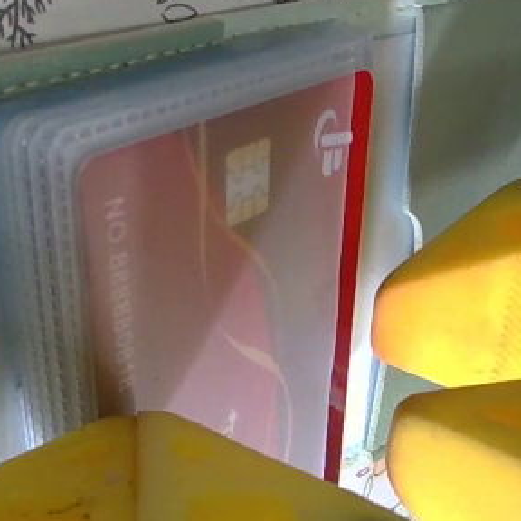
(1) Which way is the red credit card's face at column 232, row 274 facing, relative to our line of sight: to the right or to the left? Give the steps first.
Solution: Normal (right, down, forward): (0.74, 0.34, -0.58)
Result: Right.
